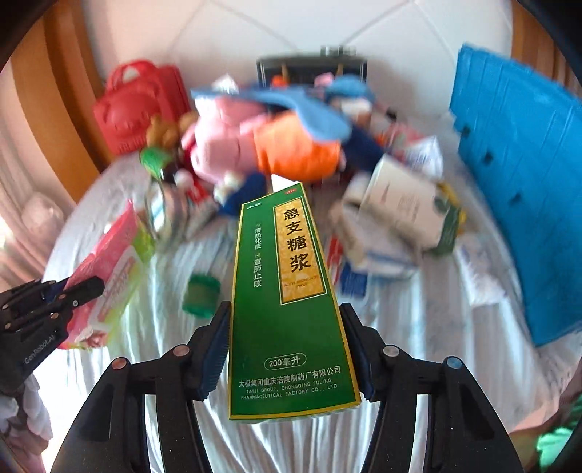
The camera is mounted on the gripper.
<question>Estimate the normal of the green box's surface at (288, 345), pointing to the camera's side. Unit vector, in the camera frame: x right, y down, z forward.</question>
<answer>[-0.26, -0.71, -0.65]</answer>
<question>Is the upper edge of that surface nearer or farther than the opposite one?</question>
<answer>Farther.</answer>
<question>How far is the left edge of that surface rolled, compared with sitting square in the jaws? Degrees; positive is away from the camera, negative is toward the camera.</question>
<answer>16</answer>
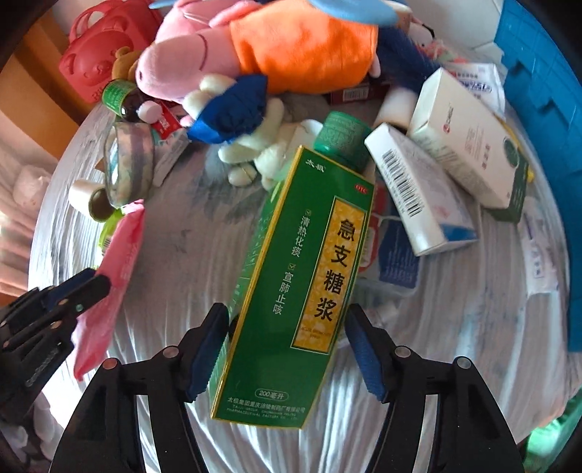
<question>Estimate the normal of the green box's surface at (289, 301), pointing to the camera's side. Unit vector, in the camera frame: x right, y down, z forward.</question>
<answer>[0.27, -0.16, -0.95]</answer>
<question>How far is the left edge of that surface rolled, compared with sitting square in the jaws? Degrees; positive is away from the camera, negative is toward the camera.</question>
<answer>-14</answer>
